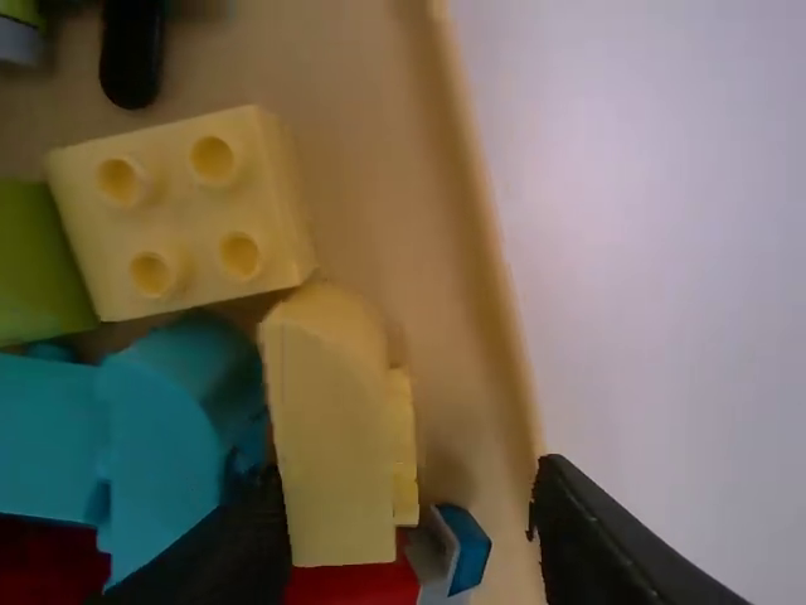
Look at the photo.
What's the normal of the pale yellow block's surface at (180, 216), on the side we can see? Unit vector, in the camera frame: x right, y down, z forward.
[-0.13, 0.24, -0.96]
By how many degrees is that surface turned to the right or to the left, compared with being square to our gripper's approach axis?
left by 6 degrees
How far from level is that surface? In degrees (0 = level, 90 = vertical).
8 degrees
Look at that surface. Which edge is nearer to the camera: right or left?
right
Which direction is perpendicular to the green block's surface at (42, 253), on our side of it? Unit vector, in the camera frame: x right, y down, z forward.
[0.97, -0.14, -0.19]
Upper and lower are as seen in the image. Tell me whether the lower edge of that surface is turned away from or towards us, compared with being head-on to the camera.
towards
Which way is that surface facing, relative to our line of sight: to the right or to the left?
right
